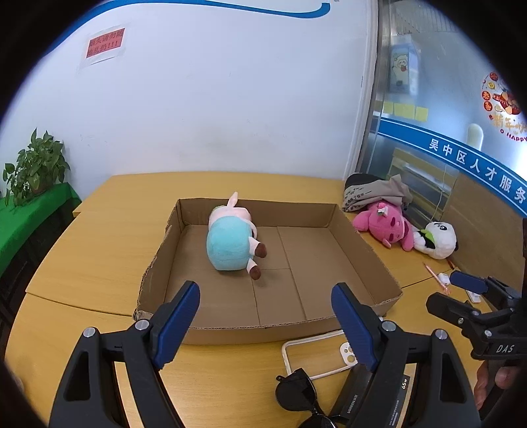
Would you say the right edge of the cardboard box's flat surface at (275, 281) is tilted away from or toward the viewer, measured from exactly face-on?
away from the viewer
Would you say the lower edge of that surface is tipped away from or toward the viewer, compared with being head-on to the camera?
toward the viewer
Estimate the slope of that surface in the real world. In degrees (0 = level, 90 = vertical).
1°
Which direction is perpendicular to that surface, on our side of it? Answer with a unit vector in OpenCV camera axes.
x=0.13, y=-0.86, z=-0.49
